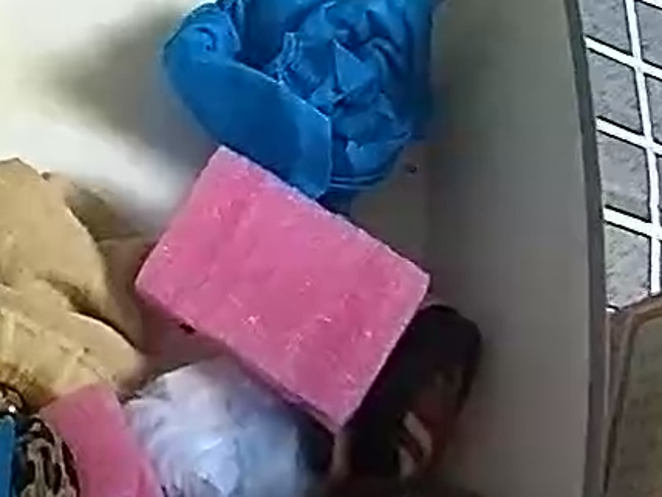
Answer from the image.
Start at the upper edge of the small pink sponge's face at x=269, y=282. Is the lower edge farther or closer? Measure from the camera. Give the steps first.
Normal (right, down, forward): [-0.07, -0.34, -0.94]
Result: closer
